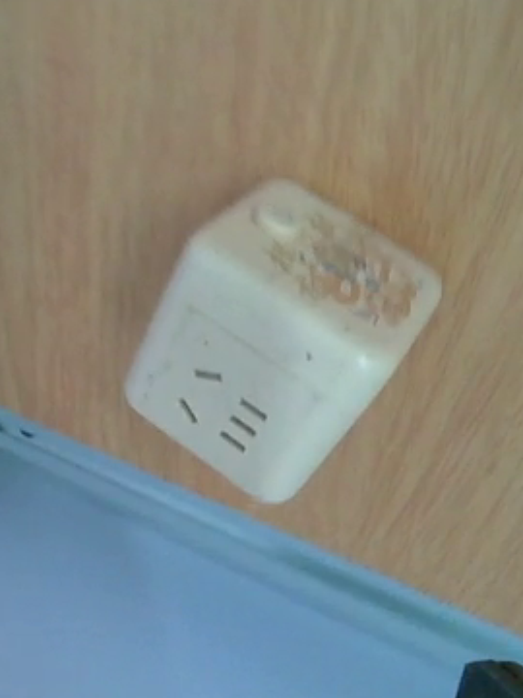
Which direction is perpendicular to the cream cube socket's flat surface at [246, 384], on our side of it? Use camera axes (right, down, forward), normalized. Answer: [-0.38, 0.43, -0.82]
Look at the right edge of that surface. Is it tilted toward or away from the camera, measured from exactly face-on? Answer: Toward the camera
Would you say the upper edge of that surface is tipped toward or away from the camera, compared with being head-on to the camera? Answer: Toward the camera
